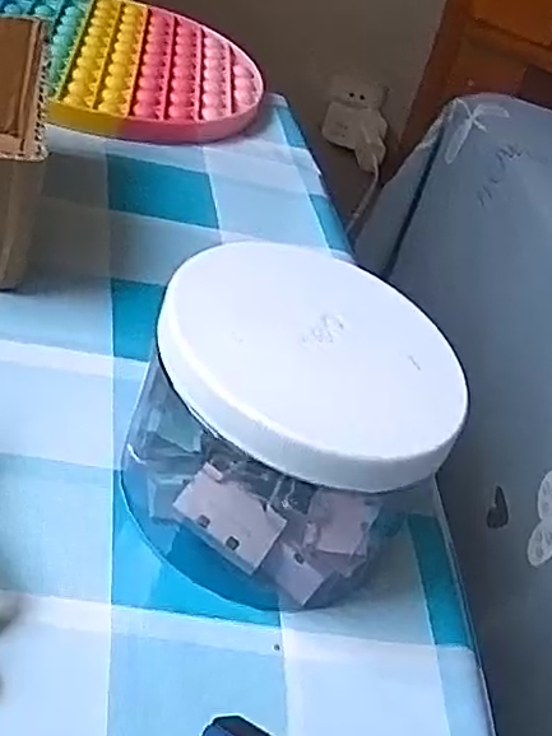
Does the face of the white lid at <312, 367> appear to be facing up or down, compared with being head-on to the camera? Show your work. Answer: Normal (right, down, forward): [0.30, -0.73, -0.61]
Result: up
